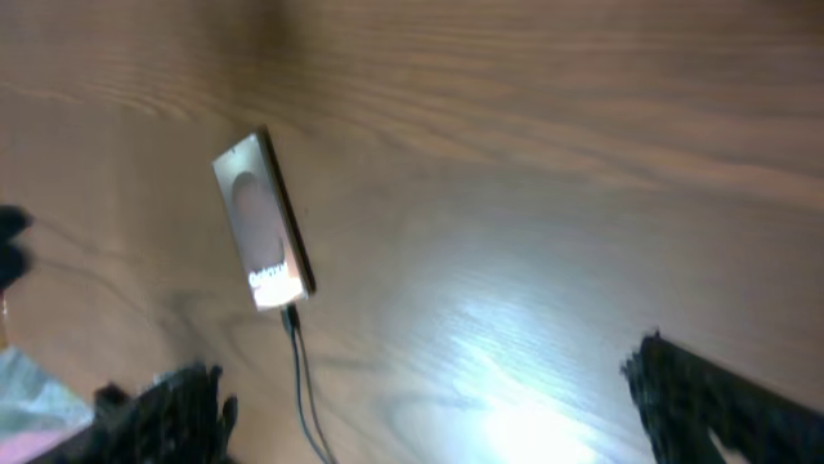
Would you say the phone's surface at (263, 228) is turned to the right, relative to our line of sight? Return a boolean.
False
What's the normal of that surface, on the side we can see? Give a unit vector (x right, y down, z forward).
(-0.50, 0.12, -0.86)
